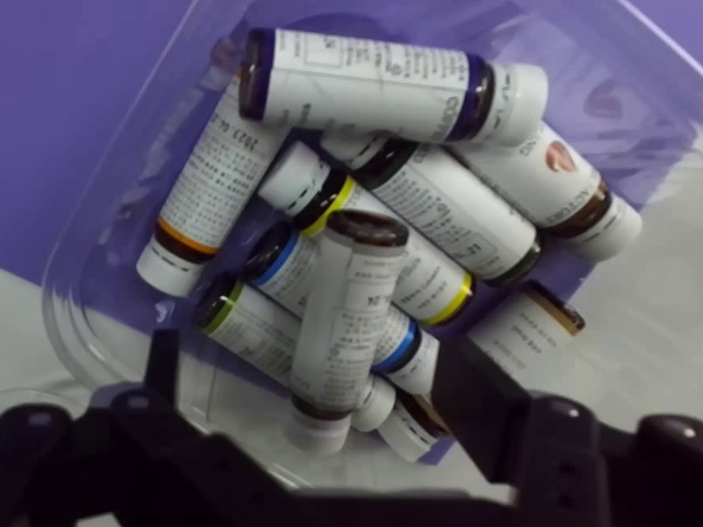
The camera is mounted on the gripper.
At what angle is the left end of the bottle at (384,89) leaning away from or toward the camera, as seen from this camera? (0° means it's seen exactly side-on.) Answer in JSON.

{"direction": "toward", "degrees": 17}

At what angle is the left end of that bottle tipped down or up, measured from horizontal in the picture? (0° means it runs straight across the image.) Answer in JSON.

{"direction": "up", "degrees": 6}

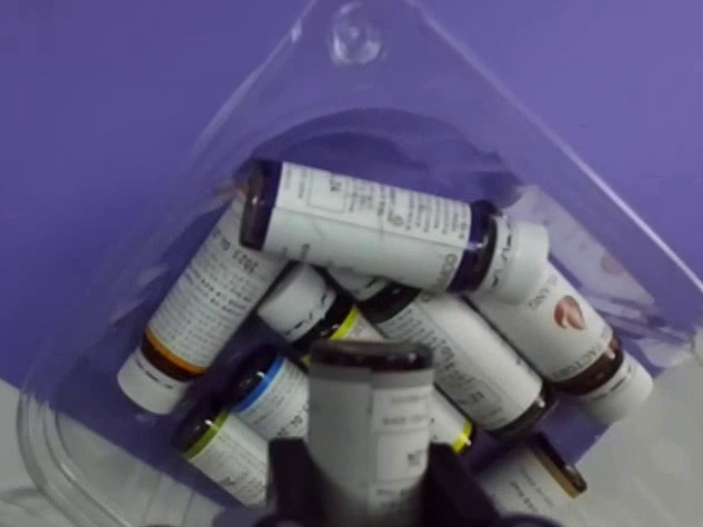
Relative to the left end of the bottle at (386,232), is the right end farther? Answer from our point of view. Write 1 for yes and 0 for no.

1

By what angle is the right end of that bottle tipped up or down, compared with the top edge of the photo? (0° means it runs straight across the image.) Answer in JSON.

{"direction": "down", "degrees": 14}

